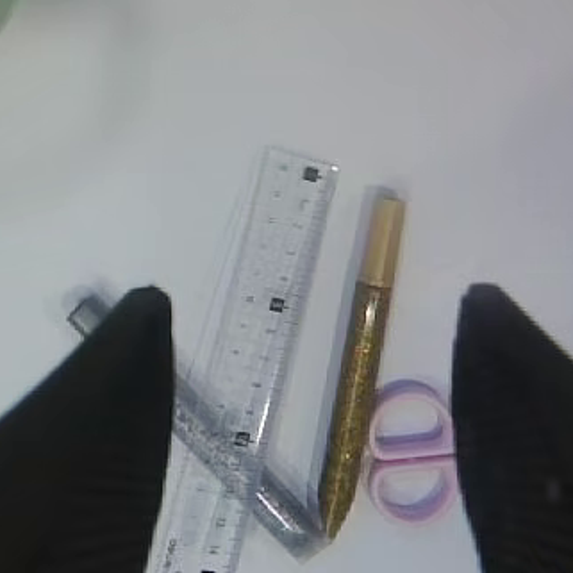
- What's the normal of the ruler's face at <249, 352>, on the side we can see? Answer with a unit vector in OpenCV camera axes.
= [0.06, 0.26, -0.96]
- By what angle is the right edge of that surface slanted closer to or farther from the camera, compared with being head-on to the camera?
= farther from the camera by 1 deg
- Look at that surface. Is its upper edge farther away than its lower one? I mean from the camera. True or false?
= false
